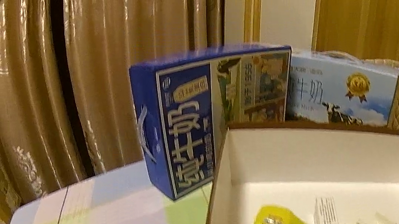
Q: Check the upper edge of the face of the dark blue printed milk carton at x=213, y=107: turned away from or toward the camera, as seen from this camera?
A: Toward.
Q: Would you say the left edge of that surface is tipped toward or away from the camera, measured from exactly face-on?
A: Toward.
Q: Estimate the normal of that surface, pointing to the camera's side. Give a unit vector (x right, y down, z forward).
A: [0.56, 0.23, -0.80]
